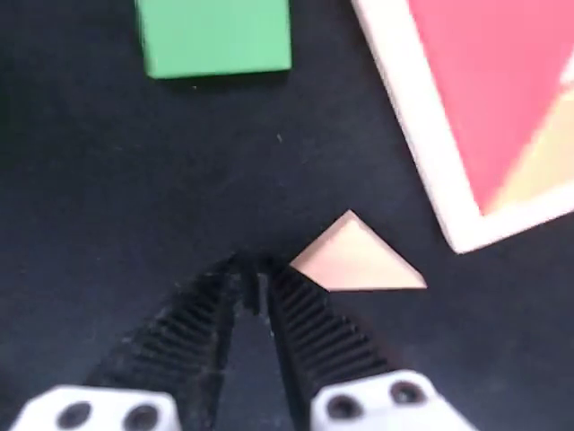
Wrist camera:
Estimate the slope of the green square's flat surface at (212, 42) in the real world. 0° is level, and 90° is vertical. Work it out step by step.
Normal (right, down, forward): [0.06, 0.41, -0.91]
Up: [-0.02, 0.44, -0.90]
Result: 5 deg
